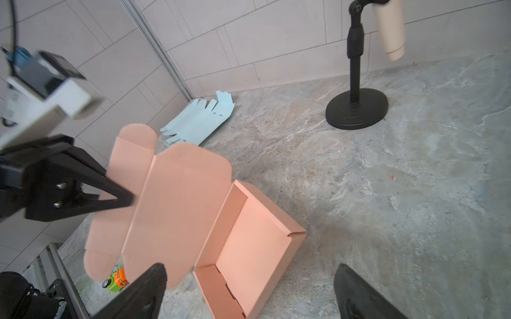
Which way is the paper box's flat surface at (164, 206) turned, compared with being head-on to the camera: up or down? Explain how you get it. Normal (right, down, forward): x=0.29, y=0.25, z=-0.92
Result: down
